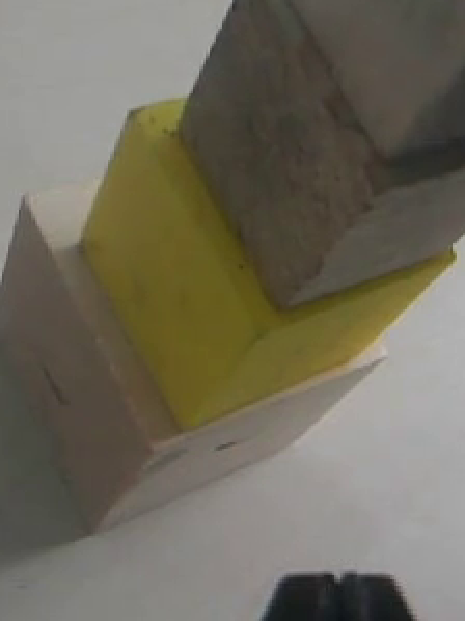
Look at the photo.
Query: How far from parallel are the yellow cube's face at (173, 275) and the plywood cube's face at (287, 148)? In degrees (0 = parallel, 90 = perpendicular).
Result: 1 deg
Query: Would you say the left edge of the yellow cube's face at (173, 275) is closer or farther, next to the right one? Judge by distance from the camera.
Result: farther
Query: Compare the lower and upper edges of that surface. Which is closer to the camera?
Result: upper
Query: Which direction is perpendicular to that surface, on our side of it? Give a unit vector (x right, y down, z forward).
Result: [-0.81, 0.31, -0.49]
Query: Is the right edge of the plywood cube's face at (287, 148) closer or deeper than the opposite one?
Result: closer
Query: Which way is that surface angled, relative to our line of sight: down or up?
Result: down
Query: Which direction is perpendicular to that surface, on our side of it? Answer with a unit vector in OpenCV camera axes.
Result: [-0.82, 0.30, -0.49]
